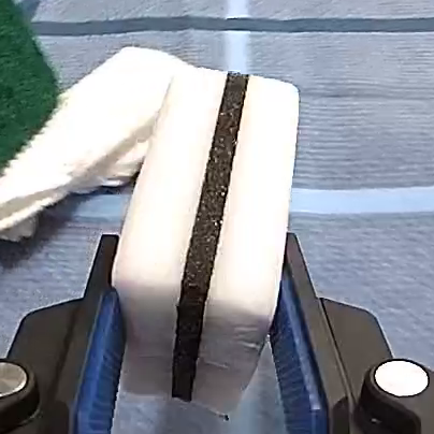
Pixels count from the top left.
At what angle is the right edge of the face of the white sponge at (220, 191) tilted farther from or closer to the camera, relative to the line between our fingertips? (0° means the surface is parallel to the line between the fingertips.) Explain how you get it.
Normal (right, down, forward): (0.04, -0.59, -0.81)
Line between the fingertips: (1.00, 0.00, 0.04)
Result: 0°
